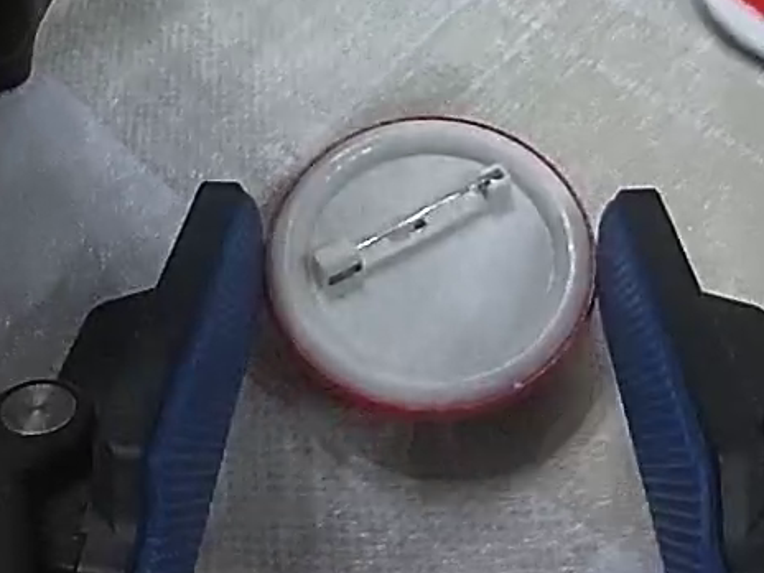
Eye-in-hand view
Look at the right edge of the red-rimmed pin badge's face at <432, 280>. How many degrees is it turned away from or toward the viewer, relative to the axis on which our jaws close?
toward by 1°

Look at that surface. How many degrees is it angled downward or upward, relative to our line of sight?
up by 18°

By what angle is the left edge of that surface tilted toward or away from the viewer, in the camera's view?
away by 1°

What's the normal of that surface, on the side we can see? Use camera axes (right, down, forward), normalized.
(-0.06, -0.30, -0.95)

